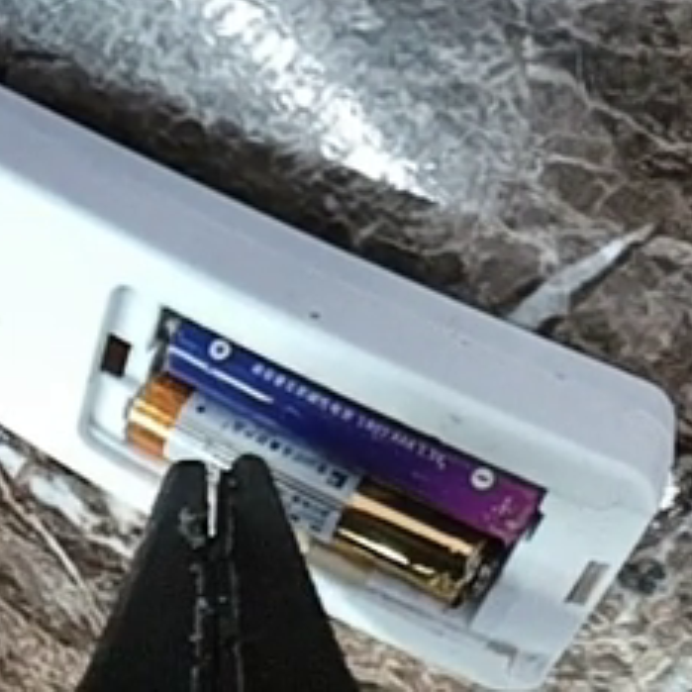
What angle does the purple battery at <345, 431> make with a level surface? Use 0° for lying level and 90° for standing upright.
0 degrees
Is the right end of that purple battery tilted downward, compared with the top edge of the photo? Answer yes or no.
yes
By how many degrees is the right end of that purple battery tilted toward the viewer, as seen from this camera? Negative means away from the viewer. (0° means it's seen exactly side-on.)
7
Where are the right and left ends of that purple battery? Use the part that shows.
<533, 519> and <161, 336>
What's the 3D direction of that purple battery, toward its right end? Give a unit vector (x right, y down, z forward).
(0.89, 0.44, -0.16)
